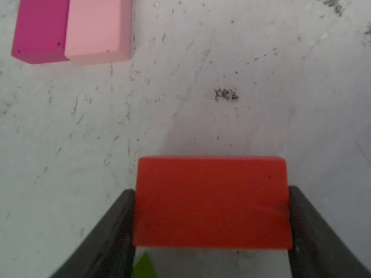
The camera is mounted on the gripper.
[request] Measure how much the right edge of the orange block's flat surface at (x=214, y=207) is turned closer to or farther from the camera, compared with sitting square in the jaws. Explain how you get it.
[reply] Normal (right, down, forward): [-0.14, -0.06, -0.99]
Line between the fingertips: [1.00, 0.01, -0.09]
Result: closer by 3 degrees
